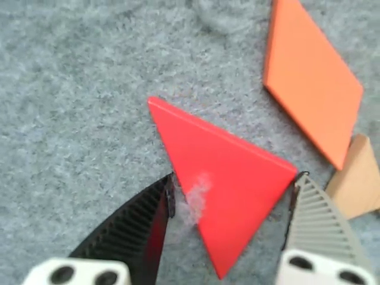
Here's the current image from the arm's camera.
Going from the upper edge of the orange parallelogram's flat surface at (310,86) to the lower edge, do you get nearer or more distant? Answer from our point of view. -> more distant
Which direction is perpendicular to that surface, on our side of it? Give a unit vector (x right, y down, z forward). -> [-0.03, 0.32, -0.95]
